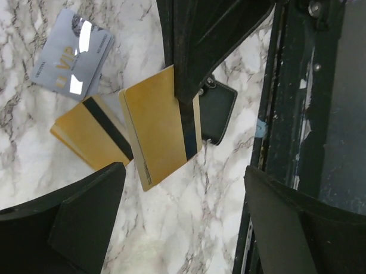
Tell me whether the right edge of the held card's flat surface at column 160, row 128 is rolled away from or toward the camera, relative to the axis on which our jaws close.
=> away
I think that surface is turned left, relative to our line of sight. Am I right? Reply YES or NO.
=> NO
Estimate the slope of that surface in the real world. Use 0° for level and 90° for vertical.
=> 36°
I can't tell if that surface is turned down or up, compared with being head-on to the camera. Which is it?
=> down
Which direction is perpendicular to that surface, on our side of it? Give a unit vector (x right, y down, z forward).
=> (0.70, 0.38, -0.60)
